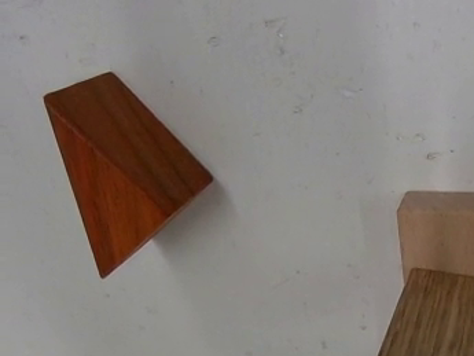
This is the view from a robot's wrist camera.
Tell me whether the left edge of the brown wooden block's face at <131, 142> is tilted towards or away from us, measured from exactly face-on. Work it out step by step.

Normal (right, down, forward): x=0.60, y=-0.53, z=-0.60
Result: towards us

